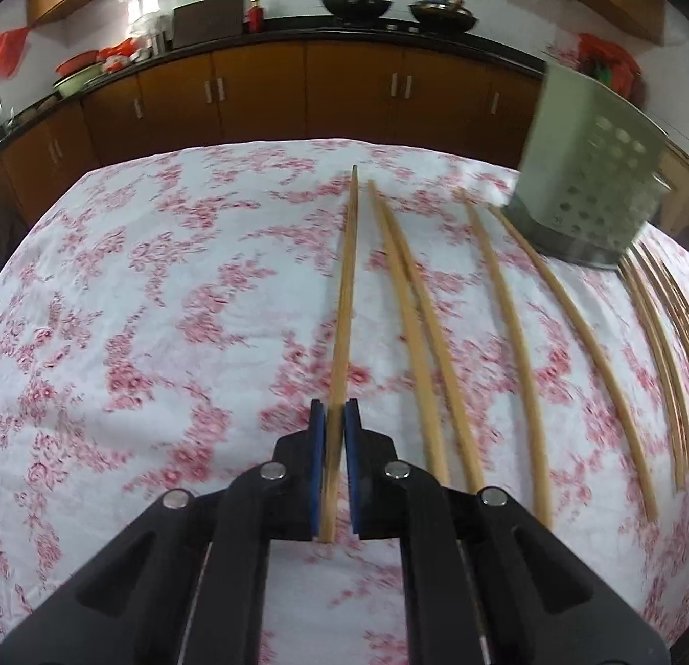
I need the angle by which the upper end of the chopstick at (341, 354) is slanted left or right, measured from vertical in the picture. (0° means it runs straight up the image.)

4 degrees right

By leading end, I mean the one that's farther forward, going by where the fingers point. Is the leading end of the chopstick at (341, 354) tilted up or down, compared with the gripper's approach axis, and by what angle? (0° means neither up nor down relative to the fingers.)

40 degrees up

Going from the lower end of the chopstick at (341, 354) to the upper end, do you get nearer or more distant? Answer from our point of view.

more distant

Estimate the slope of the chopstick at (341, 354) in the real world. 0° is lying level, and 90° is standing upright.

1 degree

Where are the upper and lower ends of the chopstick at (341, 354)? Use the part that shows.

(354, 165) and (326, 542)

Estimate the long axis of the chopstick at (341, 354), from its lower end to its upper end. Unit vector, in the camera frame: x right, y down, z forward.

(0.06, -0.81, 0.58)

